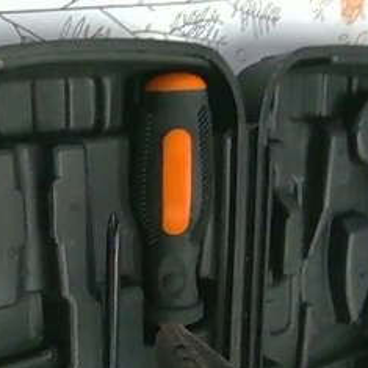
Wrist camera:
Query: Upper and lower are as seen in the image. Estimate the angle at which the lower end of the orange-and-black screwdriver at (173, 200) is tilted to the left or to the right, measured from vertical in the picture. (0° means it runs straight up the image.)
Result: To the left by 3 deg.
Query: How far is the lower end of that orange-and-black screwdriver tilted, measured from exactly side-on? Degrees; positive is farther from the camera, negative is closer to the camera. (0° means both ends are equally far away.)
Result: 15
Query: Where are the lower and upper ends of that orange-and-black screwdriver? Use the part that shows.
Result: (167, 323) and (179, 73)
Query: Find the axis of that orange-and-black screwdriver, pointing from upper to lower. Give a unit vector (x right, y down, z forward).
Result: x=-0.04, y=0.97, z=0.22
